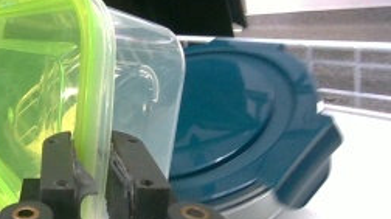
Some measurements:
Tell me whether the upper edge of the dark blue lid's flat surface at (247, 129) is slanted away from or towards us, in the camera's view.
Away from us
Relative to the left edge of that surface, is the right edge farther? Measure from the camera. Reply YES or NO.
NO
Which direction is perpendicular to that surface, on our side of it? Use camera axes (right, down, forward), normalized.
x=-0.34, y=-0.71, z=-0.61
